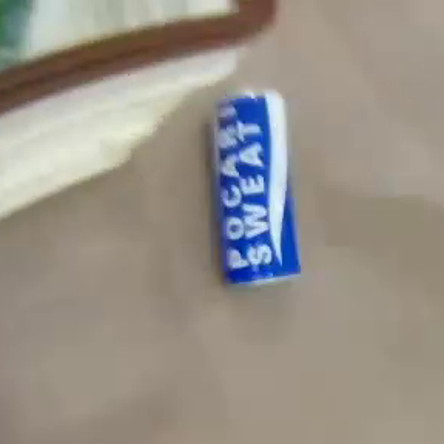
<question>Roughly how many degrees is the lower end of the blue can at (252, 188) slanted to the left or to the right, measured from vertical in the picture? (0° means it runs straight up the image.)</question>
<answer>Right by 3 deg.</answer>
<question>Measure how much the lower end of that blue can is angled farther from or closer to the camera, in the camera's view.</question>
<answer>Closer by 8 deg.</answer>
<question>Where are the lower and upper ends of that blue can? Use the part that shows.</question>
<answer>(259, 283) and (249, 92)</answer>
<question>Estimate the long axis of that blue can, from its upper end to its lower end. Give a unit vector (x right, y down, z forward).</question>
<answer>[0.08, 0.99, -0.08]</answer>
